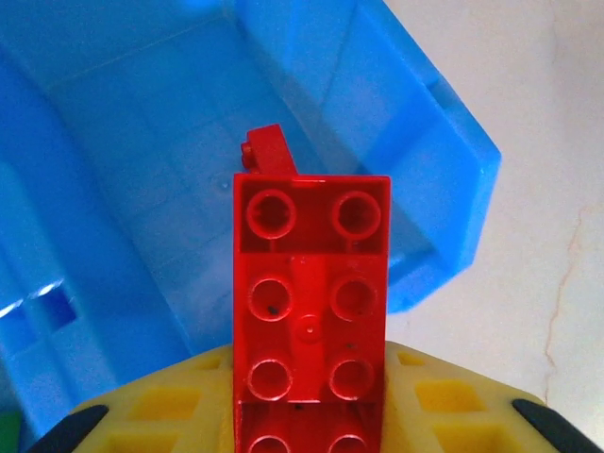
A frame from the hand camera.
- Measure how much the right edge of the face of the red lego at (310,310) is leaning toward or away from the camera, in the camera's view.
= 4° away
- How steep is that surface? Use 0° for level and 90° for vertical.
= 16°
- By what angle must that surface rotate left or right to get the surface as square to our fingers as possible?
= turn it 4° left
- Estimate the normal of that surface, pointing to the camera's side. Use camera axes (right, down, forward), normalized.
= (0.05, 0.01, -1.00)
